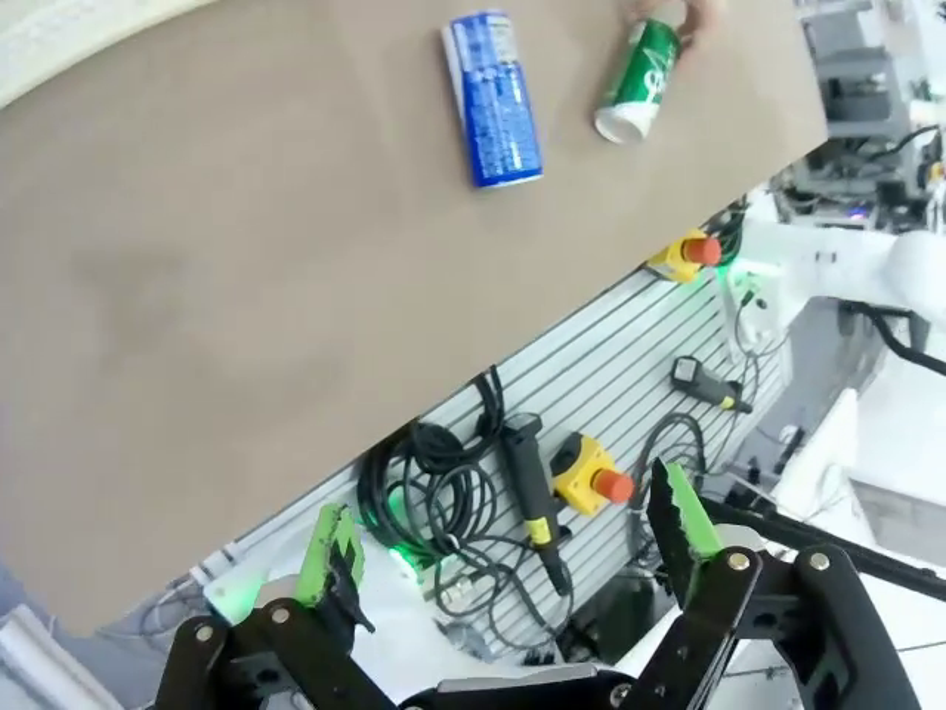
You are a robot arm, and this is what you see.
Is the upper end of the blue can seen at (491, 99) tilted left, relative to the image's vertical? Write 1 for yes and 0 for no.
1
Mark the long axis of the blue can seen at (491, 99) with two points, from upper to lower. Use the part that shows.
(473, 14) and (508, 184)
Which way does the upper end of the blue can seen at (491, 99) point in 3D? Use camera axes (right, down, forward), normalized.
x=-0.19, y=-0.93, z=-0.31
